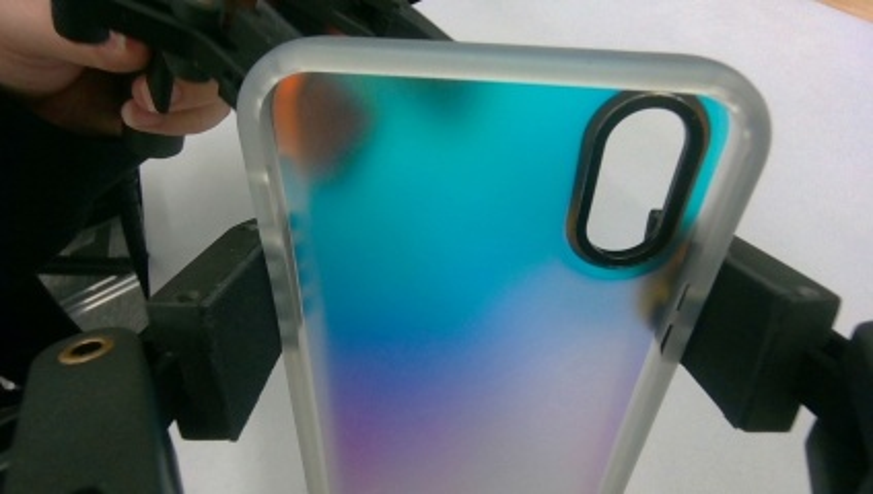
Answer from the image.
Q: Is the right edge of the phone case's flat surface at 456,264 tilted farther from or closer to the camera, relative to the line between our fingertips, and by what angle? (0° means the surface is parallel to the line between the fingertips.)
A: 4° closer
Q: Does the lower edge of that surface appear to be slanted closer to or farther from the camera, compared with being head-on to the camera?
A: farther
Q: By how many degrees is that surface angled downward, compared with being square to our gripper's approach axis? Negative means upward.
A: 14
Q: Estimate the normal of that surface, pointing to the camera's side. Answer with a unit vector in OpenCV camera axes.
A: x=-0.07, y=0.53, z=-0.85
